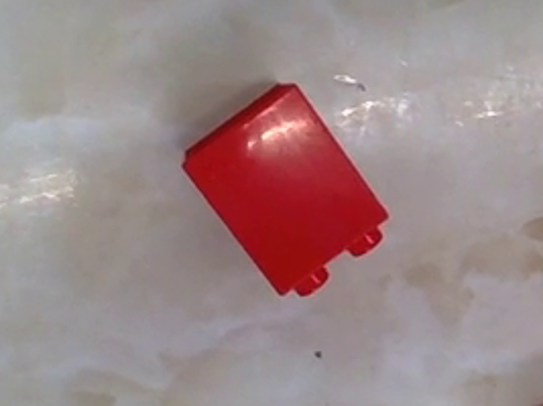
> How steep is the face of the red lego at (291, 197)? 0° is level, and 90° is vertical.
1 degree.
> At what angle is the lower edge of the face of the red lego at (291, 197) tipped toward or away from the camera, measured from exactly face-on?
Away from the camera by 8 degrees.
